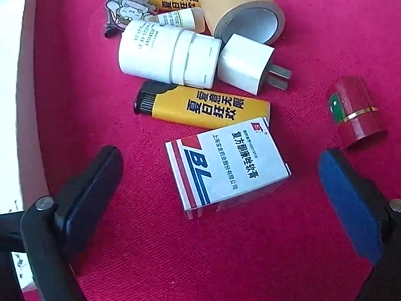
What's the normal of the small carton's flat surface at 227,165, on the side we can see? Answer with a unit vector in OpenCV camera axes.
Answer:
(-0.02, -0.37, -0.93)
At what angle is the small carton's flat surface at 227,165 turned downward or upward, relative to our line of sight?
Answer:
Up by 18 degrees
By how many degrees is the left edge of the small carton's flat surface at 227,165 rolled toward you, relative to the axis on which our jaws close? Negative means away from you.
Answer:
2
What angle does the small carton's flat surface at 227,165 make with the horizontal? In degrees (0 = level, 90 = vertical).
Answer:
0 degrees
